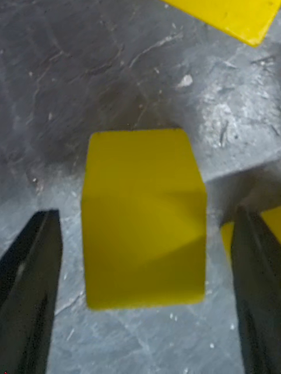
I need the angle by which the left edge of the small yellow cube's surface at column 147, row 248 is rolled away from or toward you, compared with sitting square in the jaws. Toward by 6°
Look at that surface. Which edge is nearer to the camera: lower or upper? Upper
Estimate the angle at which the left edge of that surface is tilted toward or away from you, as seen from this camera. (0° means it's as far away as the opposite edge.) Toward by 8°
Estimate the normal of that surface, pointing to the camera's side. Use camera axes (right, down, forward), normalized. x=0.10, y=0.42, z=-0.90
